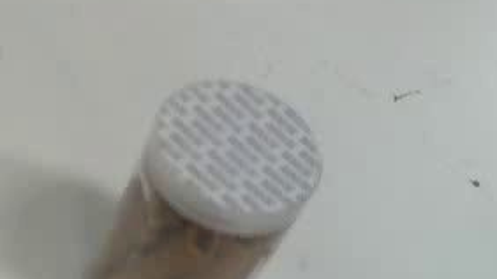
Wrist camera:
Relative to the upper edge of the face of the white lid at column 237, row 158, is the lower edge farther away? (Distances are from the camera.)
No.
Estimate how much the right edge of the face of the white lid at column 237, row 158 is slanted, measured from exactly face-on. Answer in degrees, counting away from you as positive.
21
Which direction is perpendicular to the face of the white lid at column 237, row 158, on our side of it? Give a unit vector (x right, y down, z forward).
(0.30, -0.58, -0.76)
